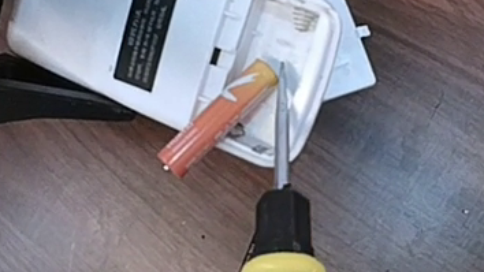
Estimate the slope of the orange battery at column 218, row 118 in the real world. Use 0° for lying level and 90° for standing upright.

10 degrees

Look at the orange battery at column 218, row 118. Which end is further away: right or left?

right

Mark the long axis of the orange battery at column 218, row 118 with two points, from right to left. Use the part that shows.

column 271, row 68 and column 165, row 168

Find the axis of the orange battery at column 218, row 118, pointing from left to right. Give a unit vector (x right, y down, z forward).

[0.71, -0.69, 0.15]

